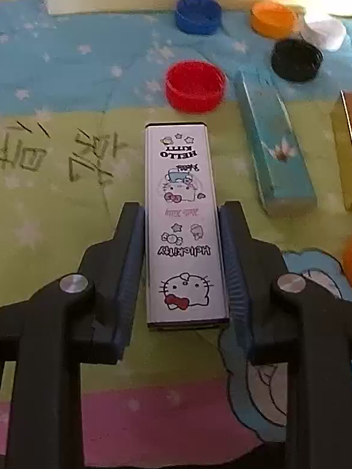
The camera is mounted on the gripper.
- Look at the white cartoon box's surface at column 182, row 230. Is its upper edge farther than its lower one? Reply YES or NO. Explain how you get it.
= Normal (right, down, forward): [0.05, -0.35, -0.94]
Result: YES
